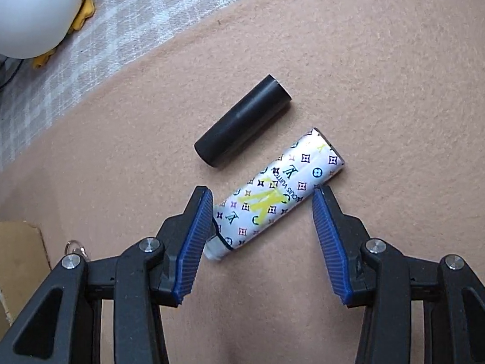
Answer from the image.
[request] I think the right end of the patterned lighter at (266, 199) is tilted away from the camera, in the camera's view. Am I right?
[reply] nope
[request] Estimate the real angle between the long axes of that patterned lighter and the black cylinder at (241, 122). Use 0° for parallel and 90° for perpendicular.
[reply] 1 degree
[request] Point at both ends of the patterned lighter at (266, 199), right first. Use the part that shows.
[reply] (329, 143) and (201, 251)
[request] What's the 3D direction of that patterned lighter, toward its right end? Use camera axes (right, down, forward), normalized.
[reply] (0.72, -0.64, -0.26)
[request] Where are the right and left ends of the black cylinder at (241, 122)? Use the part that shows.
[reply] (281, 86) and (201, 158)
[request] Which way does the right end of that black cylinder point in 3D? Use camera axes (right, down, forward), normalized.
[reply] (0.73, -0.63, -0.27)
